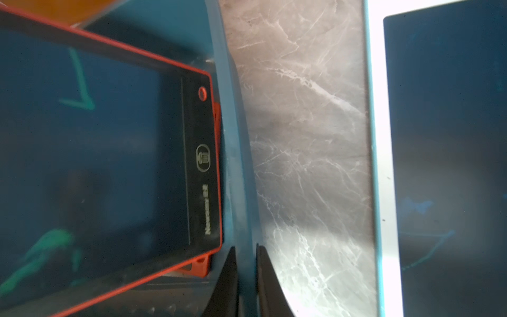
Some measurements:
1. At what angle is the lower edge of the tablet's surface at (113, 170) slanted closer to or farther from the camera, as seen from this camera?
Closer to the camera by 2 degrees.
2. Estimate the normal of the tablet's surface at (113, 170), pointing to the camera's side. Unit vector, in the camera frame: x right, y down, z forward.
x=0.70, y=-0.09, z=-0.71
